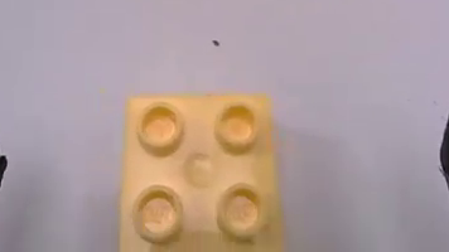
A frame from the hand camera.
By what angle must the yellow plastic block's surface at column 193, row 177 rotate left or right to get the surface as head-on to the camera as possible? Turn it left by 3°.
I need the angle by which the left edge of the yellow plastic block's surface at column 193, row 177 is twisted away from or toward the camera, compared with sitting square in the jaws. Toward the camera by 6°.
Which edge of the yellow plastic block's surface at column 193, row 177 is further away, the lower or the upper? The upper edge.
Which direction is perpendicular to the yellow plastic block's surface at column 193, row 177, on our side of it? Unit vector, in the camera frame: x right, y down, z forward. x=0.10, y=-0.30, z=-0.95
